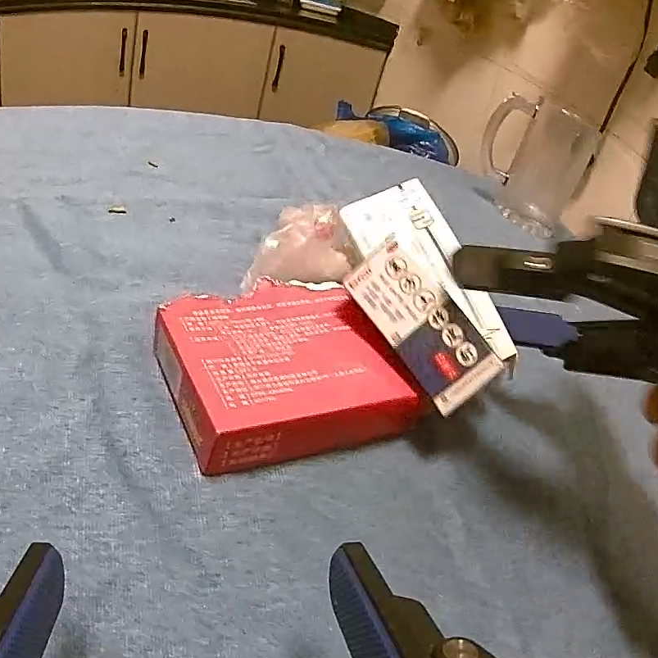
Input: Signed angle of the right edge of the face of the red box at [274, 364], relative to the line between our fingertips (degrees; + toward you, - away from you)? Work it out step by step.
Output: Normal (right, down, forward): x=0.33, y=-0.73, z=-0.60
Line between the fingertips: x=0.96, y=0.03, z=0.27
Result: -8
